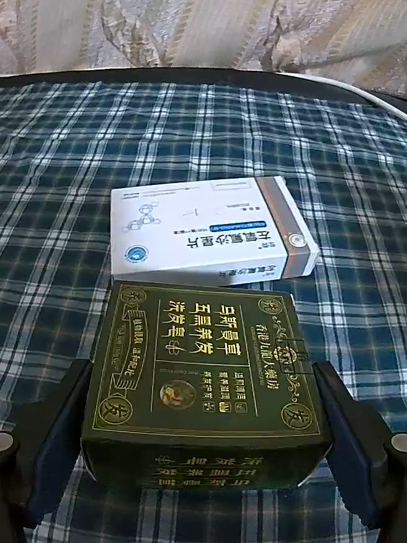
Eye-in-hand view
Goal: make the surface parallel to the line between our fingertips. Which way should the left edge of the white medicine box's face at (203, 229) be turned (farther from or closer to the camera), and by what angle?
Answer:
turn it farther from the camera by 1 degree
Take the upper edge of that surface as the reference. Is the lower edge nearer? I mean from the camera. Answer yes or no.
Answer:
yes
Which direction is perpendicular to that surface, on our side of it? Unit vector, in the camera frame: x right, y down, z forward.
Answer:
x=0.03, y=-0.62, z=-0.79
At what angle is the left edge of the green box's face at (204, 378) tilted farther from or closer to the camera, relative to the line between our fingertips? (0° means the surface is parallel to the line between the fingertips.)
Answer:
closer to the camera by 4 degrees
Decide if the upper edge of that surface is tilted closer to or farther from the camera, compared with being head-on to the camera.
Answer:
farther from the camera
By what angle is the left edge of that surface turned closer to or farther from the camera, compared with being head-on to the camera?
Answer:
closer to the camera by 6 degrees
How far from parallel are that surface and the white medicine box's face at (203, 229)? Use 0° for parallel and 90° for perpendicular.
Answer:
14 degrees
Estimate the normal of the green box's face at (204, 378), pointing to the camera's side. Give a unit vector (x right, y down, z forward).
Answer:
x=0.08, y=-0.78, z=-0.62
